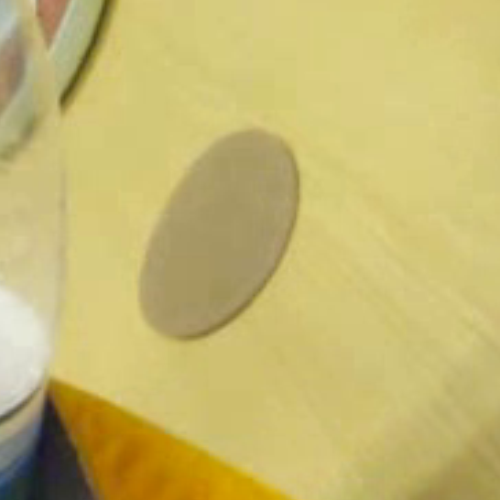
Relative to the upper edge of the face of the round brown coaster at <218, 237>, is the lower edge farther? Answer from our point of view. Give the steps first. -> Normal (right, down, forward): [-0.70, -0.35, -0.62]
Result: no
